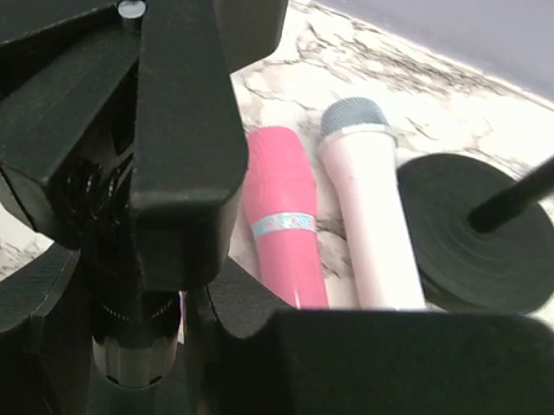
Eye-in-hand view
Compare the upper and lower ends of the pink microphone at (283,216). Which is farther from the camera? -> Upper
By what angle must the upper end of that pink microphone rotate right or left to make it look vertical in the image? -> Turn it 5 degrees right
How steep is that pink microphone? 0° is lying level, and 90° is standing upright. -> 8 degrees
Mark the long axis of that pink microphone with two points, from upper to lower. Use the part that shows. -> (276,126) and (291,310)
